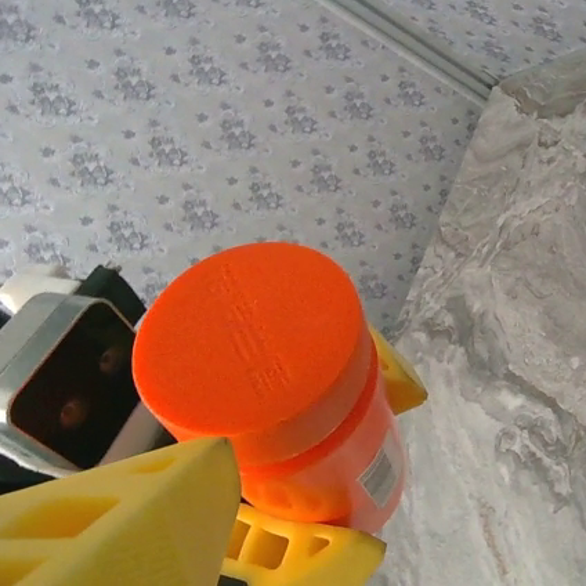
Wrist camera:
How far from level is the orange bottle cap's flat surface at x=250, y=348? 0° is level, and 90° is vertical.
51 deg

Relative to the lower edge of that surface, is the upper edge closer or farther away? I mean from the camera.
farther away

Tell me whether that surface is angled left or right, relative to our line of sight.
left

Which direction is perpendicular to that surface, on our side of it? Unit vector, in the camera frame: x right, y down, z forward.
x=-0.29, y=-0.48, z=-0.83

